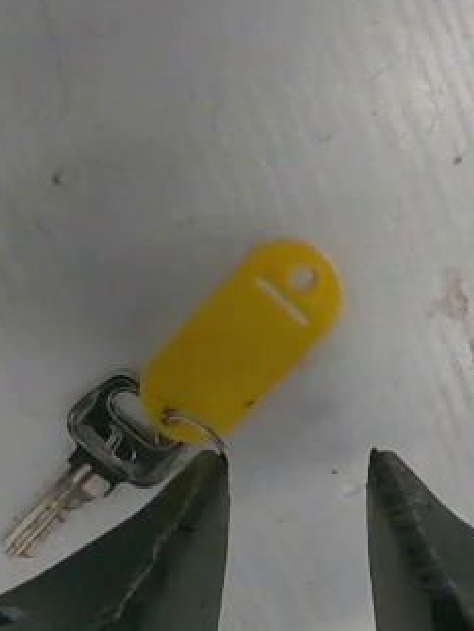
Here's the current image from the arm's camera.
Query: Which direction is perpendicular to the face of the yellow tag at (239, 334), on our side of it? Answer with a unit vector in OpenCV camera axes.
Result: [-0.01, 0.21, -0.98]
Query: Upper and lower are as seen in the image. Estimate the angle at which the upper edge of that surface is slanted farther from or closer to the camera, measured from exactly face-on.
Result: Closer by 14 degrees.
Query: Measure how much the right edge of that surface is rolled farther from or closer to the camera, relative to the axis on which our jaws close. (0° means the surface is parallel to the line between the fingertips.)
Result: Farther by 5 degrees.
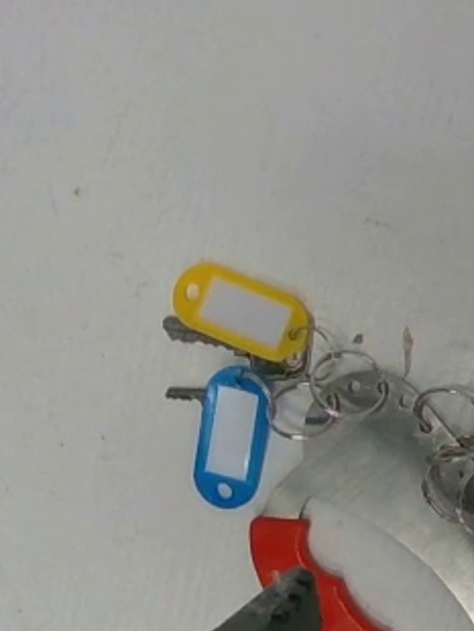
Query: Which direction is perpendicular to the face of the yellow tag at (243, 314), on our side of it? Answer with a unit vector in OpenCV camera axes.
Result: [-0.42, -0.19, -0.89]
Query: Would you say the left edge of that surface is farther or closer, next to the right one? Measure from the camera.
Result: Farther.
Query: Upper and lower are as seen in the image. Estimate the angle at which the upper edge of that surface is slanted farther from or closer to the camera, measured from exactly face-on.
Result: Farther by 12 degrees.
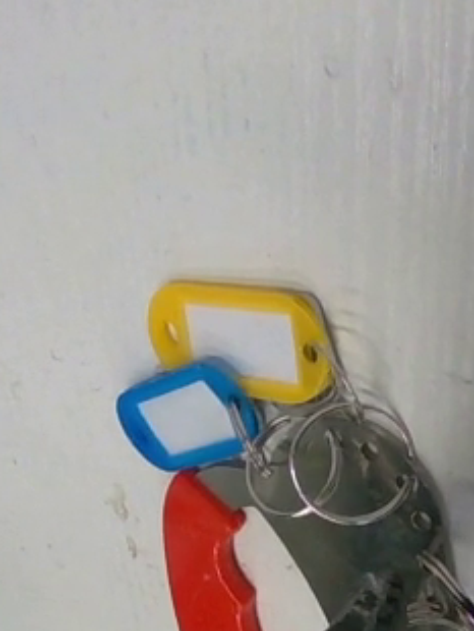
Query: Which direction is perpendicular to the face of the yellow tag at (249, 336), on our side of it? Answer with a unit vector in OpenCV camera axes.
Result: [-0.69, 0.26, -0.68]
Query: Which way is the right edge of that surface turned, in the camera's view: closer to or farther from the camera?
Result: Closer.
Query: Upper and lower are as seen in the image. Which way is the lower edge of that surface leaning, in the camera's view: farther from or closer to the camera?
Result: Farther.
